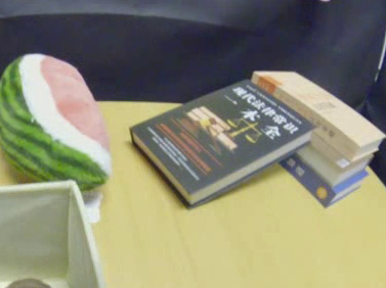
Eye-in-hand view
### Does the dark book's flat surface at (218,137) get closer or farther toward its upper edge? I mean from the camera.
farther

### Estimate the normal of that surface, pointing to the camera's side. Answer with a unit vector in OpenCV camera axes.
x=0.01, y=-0.69, z=-0.72

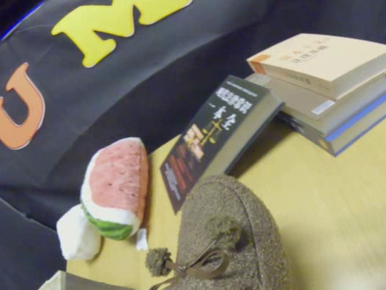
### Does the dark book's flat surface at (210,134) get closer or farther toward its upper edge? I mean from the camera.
farther

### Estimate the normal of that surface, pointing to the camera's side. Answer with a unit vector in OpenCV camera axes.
x=-0.80, y=-0.38, z=-0.46

